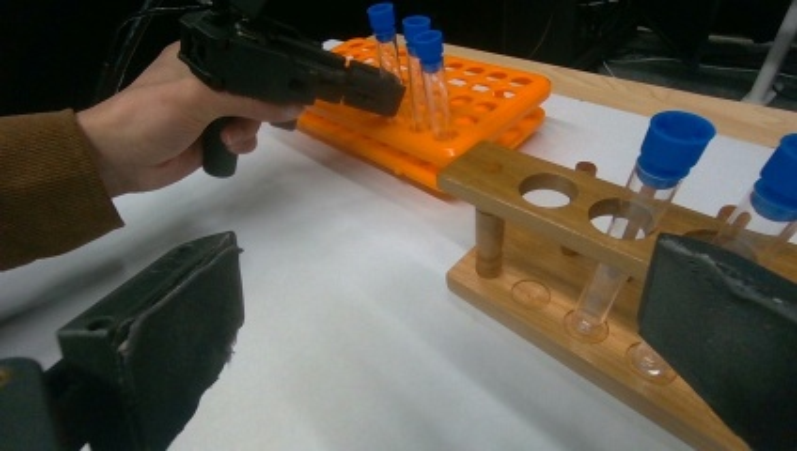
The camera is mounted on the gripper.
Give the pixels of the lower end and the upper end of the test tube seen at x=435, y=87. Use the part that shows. x=443, y=140 and x=427, y=31
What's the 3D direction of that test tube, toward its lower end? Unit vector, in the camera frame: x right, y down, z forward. (0.19, 0.67, 0.72)
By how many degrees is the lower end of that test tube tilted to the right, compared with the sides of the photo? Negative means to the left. 8
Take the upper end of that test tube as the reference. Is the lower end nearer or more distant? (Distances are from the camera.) more distant
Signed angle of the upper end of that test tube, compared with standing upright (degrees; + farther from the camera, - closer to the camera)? -4
